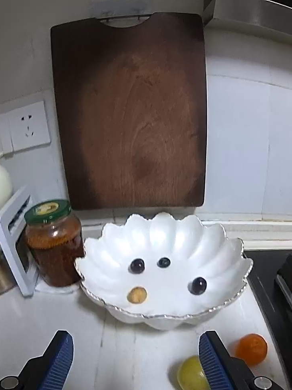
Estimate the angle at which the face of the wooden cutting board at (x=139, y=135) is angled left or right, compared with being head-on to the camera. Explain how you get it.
Normal (right, down, forward): x=-0.01, y=0.34, z=-0.94
Result: 2° left.

